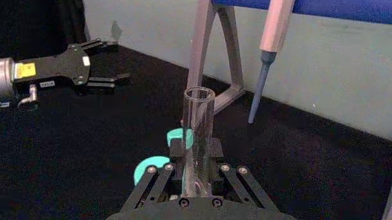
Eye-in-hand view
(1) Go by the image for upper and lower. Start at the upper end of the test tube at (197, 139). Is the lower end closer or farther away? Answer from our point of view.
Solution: farther away
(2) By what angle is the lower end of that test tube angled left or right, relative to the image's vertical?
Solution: left by 2°
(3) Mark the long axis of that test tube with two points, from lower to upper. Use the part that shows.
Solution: (196, 197) and (199, 86)
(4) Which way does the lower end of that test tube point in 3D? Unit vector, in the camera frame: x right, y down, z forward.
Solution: x=-0.02, y=0.92, z=0.40
